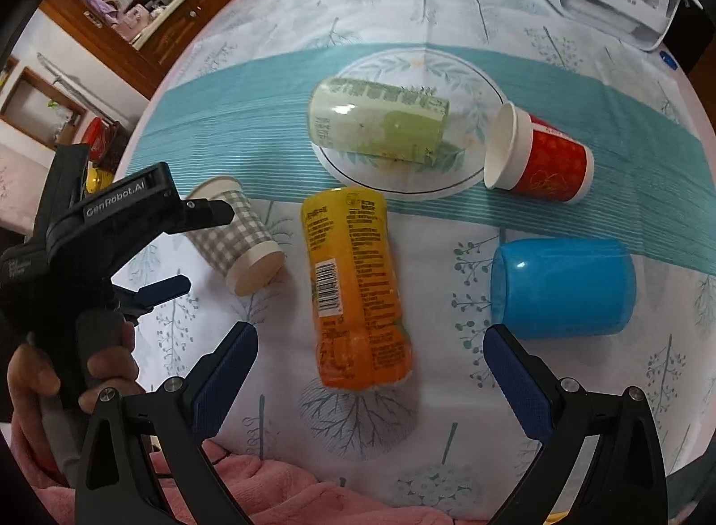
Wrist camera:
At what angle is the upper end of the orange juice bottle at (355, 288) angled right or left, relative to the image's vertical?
7 deg left.
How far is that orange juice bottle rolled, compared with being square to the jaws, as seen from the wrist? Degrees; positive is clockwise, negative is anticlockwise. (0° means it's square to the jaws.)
-8
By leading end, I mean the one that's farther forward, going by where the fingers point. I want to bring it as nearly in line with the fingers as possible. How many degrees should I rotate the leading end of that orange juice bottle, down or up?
Turn it 60 deg down.
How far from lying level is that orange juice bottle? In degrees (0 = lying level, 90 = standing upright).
2 deg.
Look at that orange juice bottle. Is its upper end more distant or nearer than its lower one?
More distant.
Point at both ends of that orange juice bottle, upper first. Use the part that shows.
(344, 187) and (367, 389)
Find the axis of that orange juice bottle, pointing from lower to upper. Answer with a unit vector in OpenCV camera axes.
[-0.11, -0.97, 0.22]
